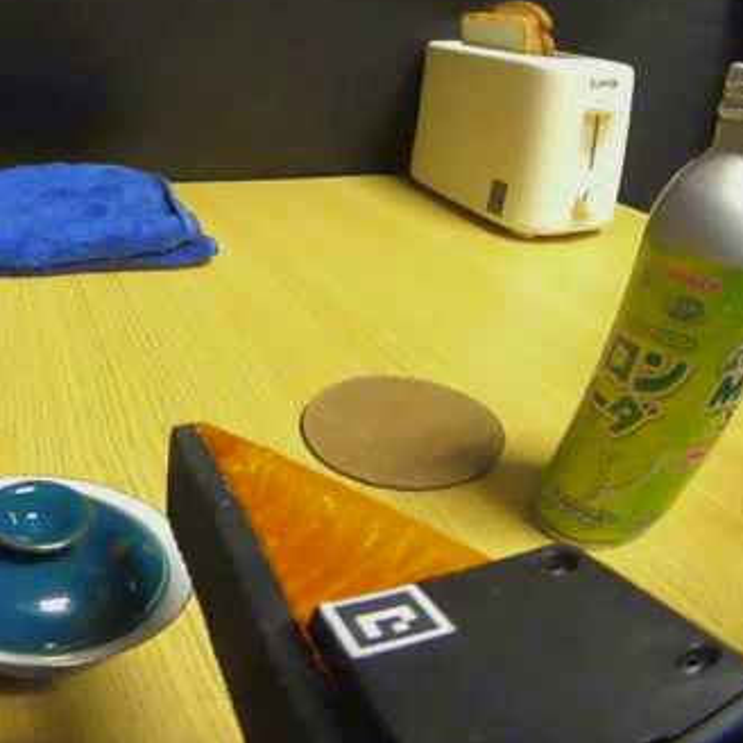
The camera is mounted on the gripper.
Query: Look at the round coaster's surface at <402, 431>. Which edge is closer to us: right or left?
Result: Left
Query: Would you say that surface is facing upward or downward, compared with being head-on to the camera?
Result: Up
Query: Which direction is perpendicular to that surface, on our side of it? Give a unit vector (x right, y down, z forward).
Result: (0.16, -0.86, -0.49)
